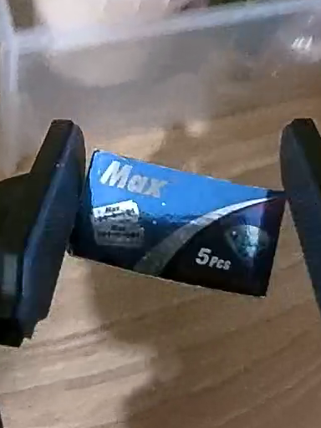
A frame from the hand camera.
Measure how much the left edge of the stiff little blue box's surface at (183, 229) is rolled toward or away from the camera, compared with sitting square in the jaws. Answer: 4° away.
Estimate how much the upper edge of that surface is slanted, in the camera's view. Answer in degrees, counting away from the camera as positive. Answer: -1
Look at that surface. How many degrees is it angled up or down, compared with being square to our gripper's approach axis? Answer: 39° up.
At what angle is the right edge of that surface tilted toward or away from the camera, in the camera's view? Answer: 3° toward.
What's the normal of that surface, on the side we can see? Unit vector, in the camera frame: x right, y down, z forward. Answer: (-0.10, 0.00, -1.00)
